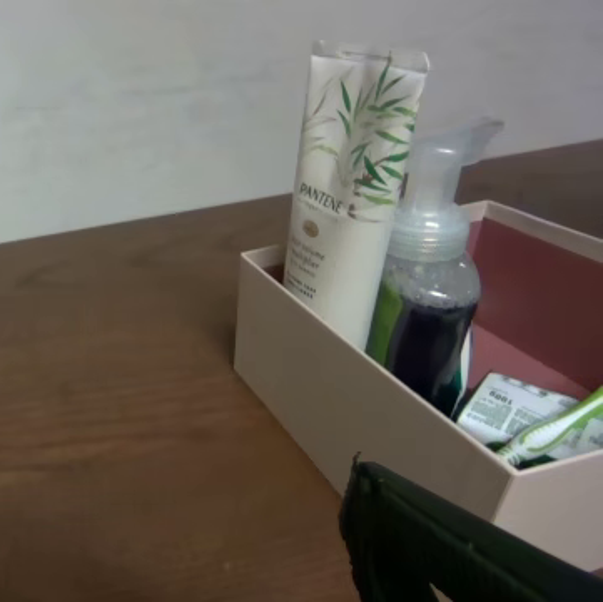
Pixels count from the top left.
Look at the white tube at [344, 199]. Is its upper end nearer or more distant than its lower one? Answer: nearer
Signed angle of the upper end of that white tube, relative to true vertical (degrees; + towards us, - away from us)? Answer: -7
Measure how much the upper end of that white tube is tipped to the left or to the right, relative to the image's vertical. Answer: right by 8 degrees
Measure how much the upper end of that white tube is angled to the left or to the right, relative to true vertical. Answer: 0 degrees
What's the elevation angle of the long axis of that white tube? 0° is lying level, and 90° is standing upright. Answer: 83 degrees
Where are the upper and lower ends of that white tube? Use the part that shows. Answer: [367, 40] and [323, 342]
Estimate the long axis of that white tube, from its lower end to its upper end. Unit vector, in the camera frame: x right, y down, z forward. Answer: [0.11, -0.91, -0.40]
